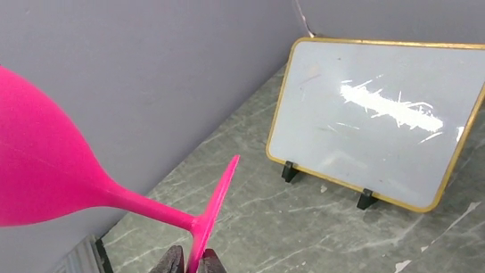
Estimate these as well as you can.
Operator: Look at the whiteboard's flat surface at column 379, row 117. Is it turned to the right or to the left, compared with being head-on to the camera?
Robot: left
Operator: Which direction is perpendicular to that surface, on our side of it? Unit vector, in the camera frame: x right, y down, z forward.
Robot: [-0.68, -0.08, -0.73]
